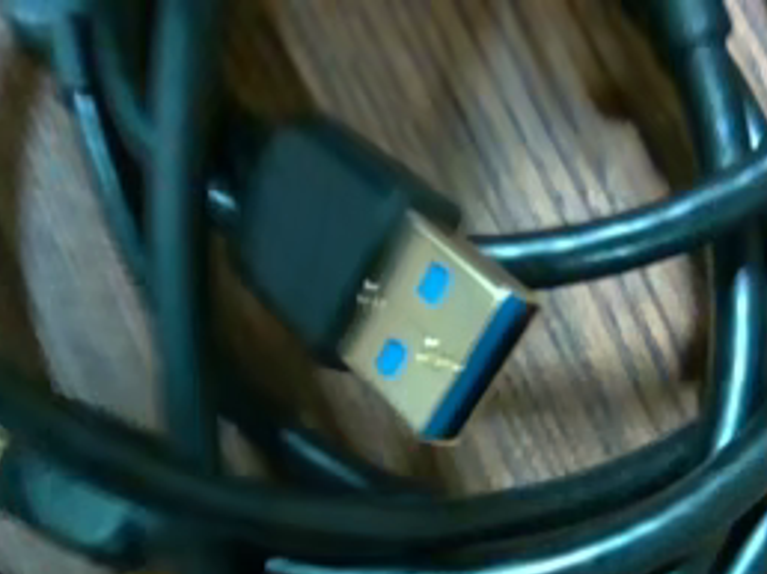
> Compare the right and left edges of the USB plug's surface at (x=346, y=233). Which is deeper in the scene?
Left.
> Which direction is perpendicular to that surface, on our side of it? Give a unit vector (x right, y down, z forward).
(-0.65, -0.06, -0.76)
